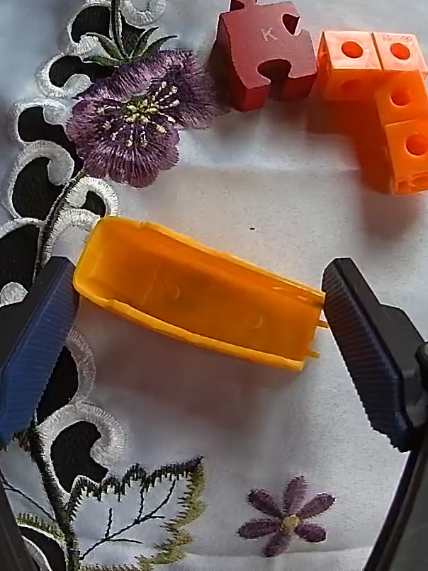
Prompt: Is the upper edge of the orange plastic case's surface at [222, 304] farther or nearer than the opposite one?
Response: Nearer.

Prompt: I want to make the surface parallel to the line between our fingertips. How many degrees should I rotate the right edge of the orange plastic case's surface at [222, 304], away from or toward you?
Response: Turn it 2° toward me.

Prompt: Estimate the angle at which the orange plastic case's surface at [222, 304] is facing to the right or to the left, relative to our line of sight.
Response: 6° to the right.

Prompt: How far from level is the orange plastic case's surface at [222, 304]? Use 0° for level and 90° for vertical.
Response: 17°.

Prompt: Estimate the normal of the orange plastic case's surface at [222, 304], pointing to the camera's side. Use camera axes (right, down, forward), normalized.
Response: [0.08, 0.18, -0.98]

